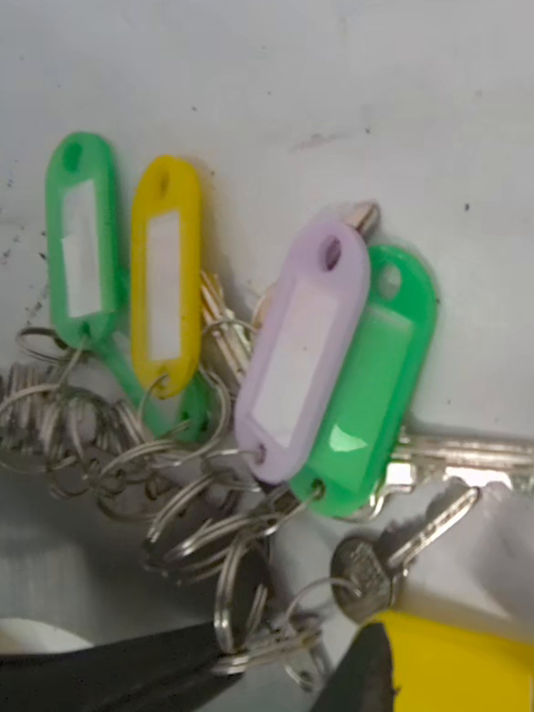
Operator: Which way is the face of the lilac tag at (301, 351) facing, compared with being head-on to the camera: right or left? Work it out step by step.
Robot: Normal (right, down, forward): (-0.71, 0.08, -0.70)
Result: left
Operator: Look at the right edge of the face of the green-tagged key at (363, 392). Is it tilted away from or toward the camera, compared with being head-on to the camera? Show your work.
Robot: Normal (right, down, forward): (-0.68, 0.07, -0.73)
Result: toward
